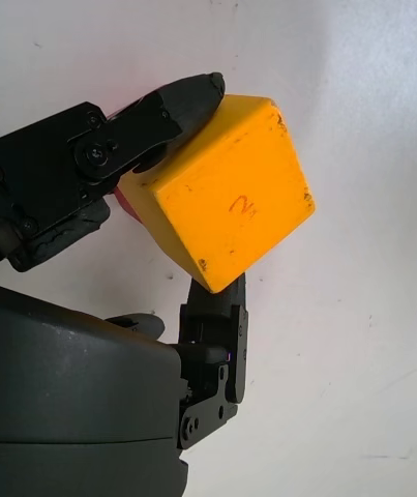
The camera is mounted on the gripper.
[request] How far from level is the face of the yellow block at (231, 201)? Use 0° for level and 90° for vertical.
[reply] 1°.
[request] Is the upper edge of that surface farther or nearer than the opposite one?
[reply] Nearer.
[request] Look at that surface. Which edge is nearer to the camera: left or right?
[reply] Left.
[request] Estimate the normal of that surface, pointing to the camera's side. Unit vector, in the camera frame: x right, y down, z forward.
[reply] x=0.53, y=0.36, z=-0.77
